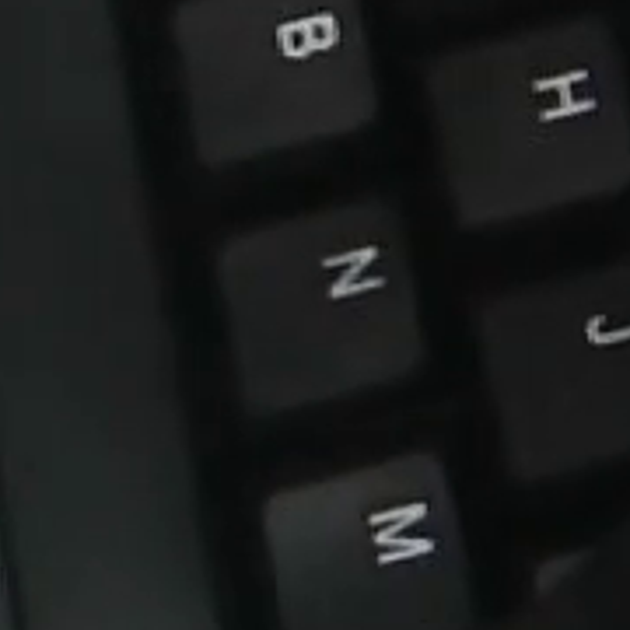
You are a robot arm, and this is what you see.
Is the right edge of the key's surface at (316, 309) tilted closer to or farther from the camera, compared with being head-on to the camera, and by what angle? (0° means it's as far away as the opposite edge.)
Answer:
Closer by 23°
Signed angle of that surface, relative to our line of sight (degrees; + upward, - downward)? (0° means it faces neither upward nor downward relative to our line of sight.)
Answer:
-2
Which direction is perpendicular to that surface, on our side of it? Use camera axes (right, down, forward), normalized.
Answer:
(-0.39, 0.04, -0.92)
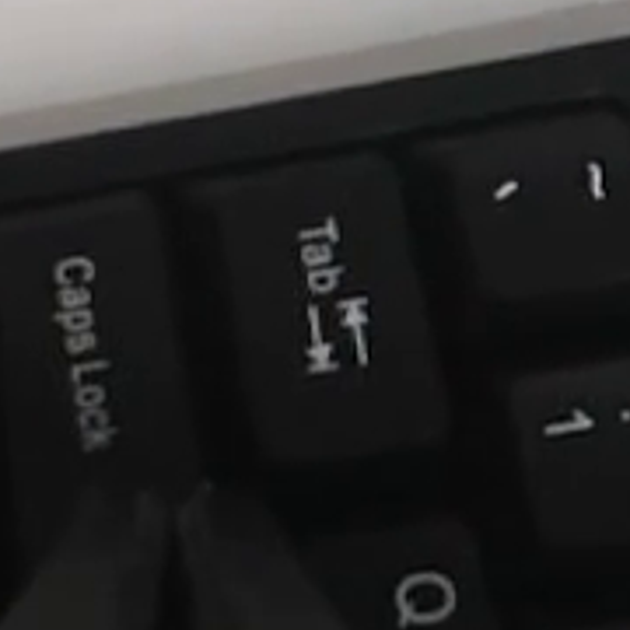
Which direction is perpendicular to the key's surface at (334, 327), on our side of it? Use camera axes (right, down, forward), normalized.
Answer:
(0.05, -0.30, -0.95)
